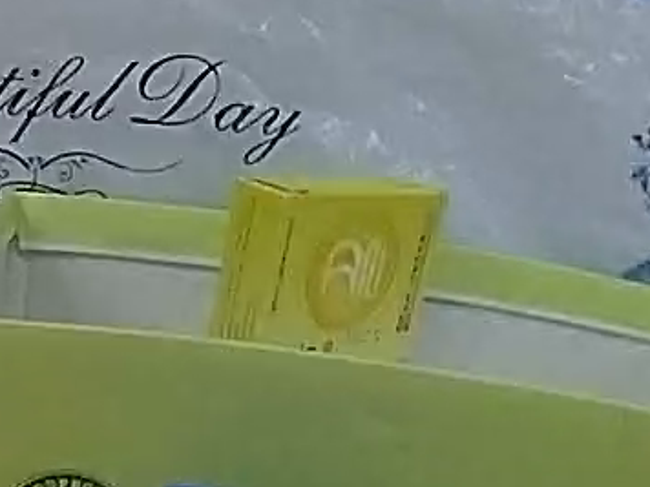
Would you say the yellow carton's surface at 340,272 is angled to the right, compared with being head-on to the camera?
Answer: Yes
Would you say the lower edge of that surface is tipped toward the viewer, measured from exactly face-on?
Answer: No
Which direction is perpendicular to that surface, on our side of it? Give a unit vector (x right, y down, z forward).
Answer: [0.69, 0.27, -0.68]
